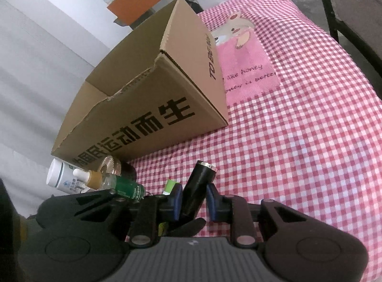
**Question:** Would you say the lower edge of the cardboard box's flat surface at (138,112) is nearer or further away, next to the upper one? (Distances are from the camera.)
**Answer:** Further away.

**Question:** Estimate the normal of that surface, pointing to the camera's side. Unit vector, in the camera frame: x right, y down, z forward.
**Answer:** (0.00, 0.87, -0.50)

